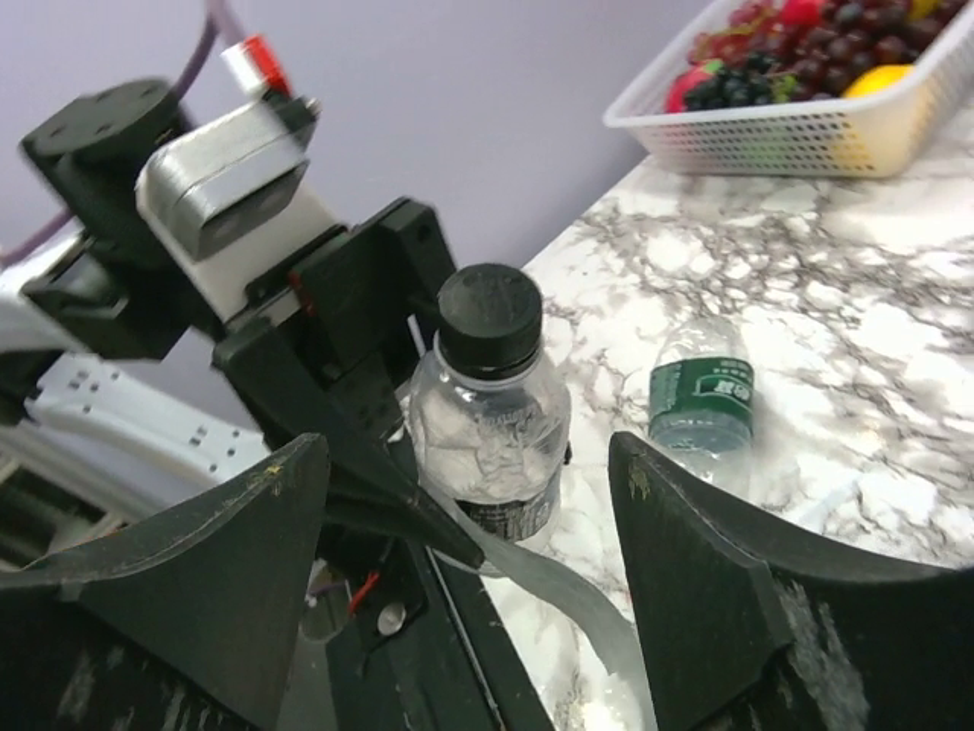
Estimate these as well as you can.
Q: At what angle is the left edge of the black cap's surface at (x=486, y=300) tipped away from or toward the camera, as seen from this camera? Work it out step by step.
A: Normal (right, down, forward): (0.01, -0.60, -0.80)
Result: Toward the camera by 1 degree.
